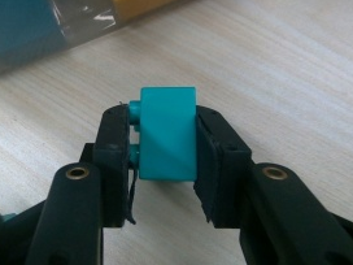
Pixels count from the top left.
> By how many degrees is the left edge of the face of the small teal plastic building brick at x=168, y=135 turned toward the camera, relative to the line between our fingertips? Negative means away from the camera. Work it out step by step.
Normal (right, down, forward): x=0.10, y=-0.16, z=-0.98
Line between the fingertips: x=0.99, y=0.00, z=0.15
Result: -3
